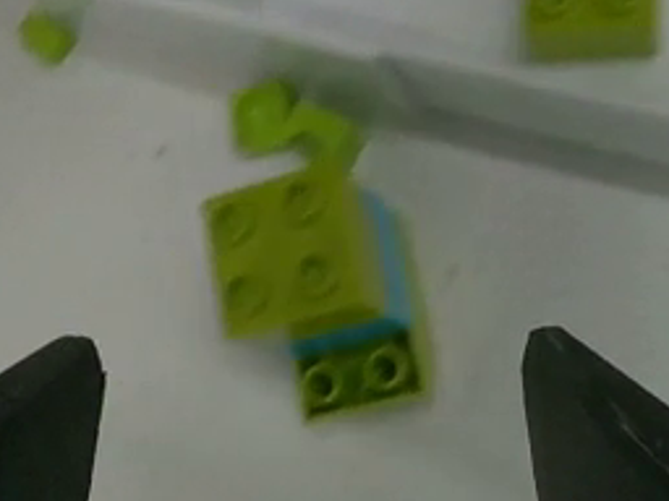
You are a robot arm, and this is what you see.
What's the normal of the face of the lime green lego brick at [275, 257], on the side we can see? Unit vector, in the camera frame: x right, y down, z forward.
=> (-0.30, -0.22, -0.93)
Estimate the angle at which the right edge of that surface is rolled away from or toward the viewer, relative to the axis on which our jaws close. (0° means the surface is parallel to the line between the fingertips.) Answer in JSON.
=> {"direction": "toward", "degrees": 16}
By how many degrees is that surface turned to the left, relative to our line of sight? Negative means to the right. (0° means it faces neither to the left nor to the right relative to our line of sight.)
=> 21
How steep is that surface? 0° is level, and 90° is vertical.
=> 3 degrees.
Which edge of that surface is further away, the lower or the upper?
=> Upper.
